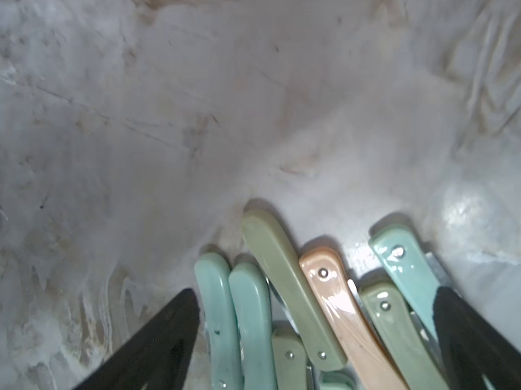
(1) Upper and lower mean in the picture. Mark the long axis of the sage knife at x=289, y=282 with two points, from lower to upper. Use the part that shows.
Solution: x=336, y=374 and x=249, y=205
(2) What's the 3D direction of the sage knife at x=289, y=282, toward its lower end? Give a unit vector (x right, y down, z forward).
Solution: x=0.48, y=0.87, z=0.10
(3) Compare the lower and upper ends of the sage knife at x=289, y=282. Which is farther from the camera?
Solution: Lower.
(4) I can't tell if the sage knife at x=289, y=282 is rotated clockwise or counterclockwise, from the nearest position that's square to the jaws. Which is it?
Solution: CCW.
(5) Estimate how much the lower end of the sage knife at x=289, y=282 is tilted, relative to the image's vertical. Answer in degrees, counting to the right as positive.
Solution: 27
